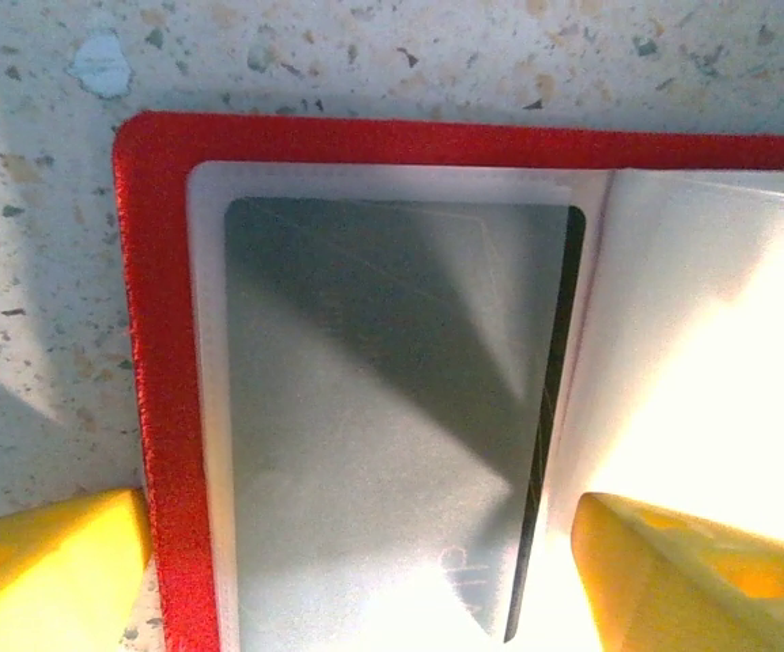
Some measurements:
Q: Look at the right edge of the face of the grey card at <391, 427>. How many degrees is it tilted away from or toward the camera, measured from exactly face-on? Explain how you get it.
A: Normal (right, down, forward): (0.21, 0.29, -0.93)
Result: Away from the camera by 14°.
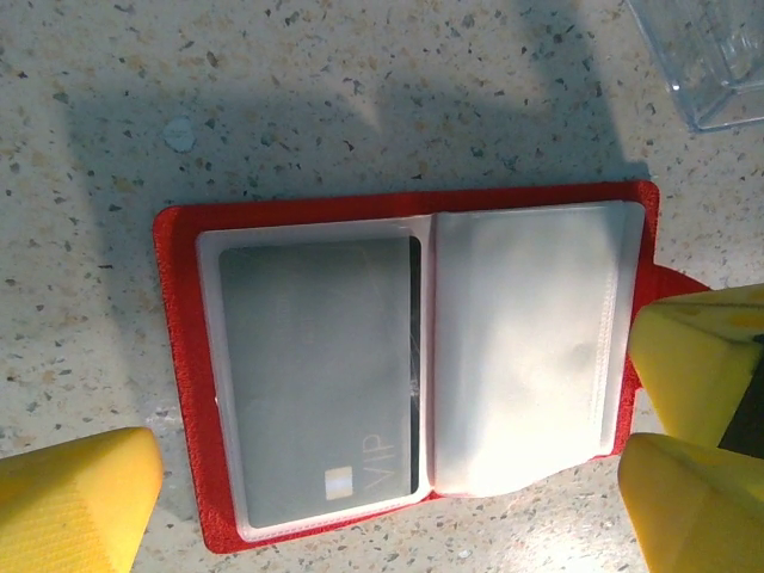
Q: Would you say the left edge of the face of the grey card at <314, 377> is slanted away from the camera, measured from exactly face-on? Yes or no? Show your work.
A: Normal (right, down, forward): (0.26, 0.25, -0.93)
Result: No.
